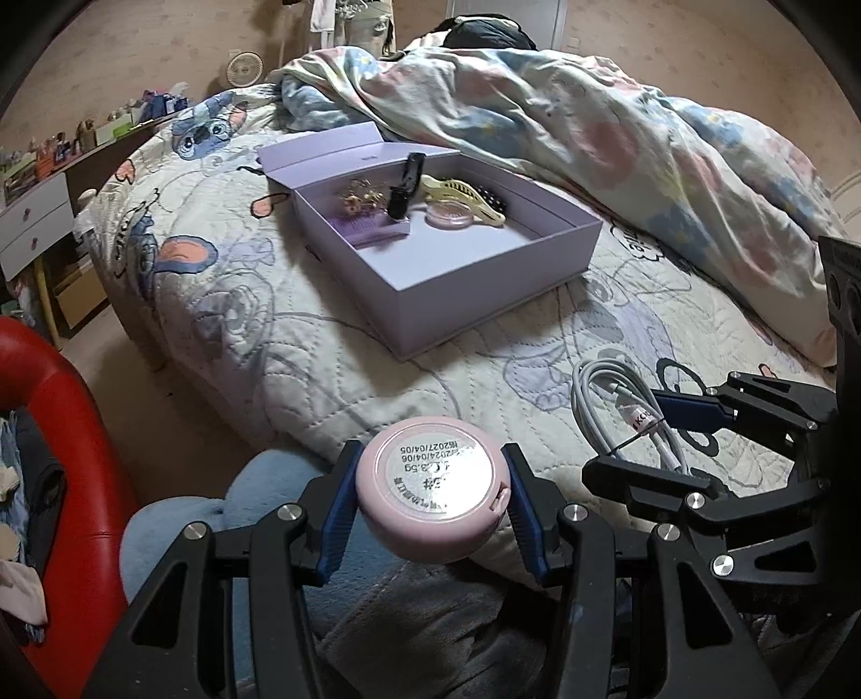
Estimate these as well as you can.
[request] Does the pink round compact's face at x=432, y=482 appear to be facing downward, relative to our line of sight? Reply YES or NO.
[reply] NO
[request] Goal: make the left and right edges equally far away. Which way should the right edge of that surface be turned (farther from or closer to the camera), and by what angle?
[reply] turn it closer to the camera by 4 deg
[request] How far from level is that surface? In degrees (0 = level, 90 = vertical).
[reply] 10 deg
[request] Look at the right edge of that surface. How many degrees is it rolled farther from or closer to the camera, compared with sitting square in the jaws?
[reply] farther by 3 deg
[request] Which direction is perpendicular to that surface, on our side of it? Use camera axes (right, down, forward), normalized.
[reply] x=0.06, y=-0.76, z=-0.64
